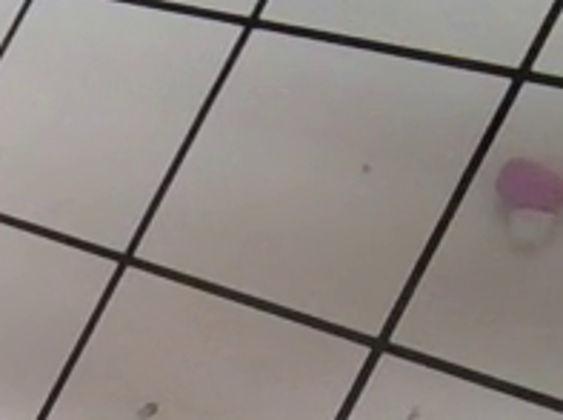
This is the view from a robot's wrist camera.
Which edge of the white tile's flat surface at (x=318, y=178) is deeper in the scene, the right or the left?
Left
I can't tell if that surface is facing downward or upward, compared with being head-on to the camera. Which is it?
Up
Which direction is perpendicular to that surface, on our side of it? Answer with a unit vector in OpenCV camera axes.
x=-0.22, y=-0.48, z=-0.85
